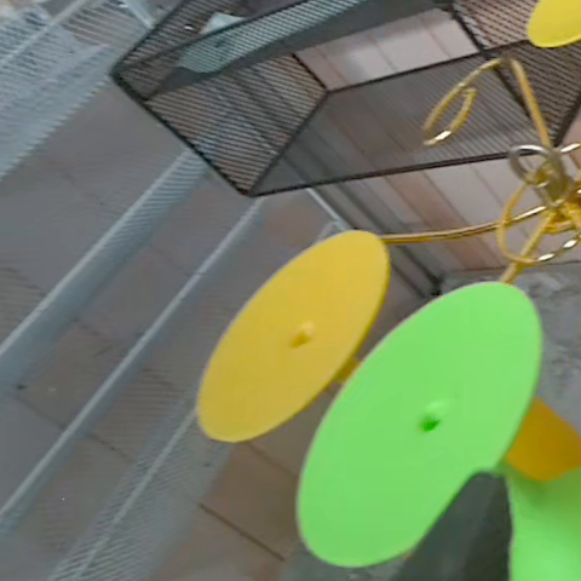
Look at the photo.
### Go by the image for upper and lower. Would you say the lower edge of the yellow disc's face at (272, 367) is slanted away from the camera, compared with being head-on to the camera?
no

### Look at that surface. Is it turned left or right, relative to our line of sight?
left

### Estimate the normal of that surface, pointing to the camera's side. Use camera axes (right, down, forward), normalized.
x=-0.58, y=-0.64, z=-0.50

